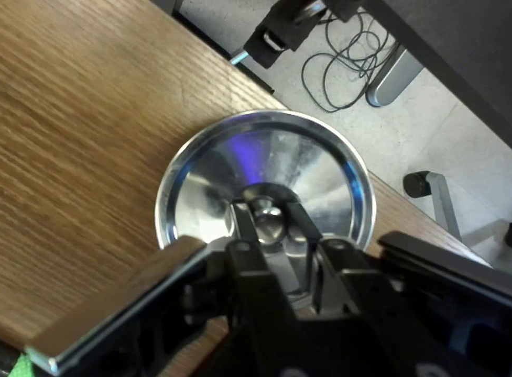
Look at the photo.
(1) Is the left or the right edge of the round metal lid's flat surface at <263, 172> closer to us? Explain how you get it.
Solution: Normal (right, down, forward): (0.21, 0.21, -0.96)
Result: The left edge
